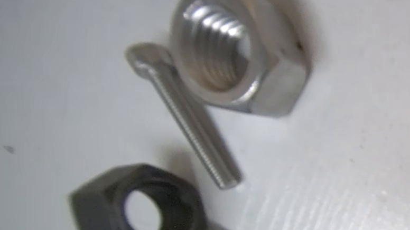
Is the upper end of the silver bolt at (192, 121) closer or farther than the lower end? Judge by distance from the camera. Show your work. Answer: Ends: upper (140, 42); lower (234, 186)
Axis, lower to upper (right, down, forward): (-0.40, -0.83, 0.39)
Result: Farther.
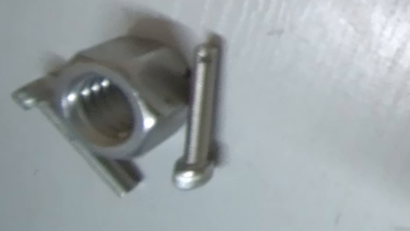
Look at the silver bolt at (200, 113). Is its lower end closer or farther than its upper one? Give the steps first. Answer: Ends: lower (193, 189); upper (207, 43)
Axis, upper to lower (right, down, forward): (0.01, 0.84, 0.54)
Result: Farther.
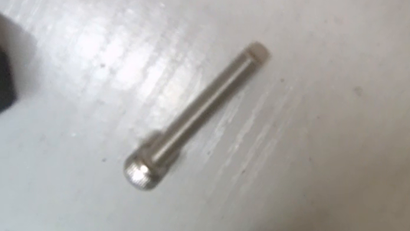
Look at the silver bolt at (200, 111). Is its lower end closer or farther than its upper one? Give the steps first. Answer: Ends: lower (130, 182); upper (263, 46)
Axis, upper to lower (right, down, forward): (-0.67, 0.64, 0.38)
Result: Farther.
